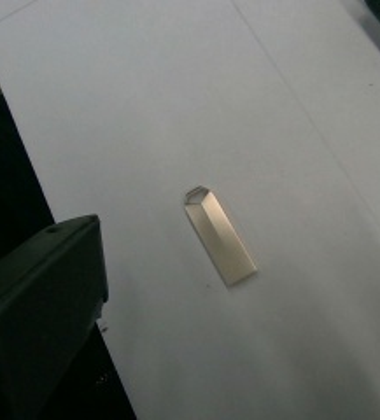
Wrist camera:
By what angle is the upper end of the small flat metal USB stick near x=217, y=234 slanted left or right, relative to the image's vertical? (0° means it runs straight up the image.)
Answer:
left by 27°
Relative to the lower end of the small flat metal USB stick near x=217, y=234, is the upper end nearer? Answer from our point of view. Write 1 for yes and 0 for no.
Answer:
0
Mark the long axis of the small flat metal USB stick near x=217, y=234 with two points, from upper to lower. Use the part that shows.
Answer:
x=193, y=188 and x=241, y=280
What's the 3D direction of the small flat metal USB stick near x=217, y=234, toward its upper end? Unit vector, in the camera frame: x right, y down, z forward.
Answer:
[-0.43, -0.85, 0.30]
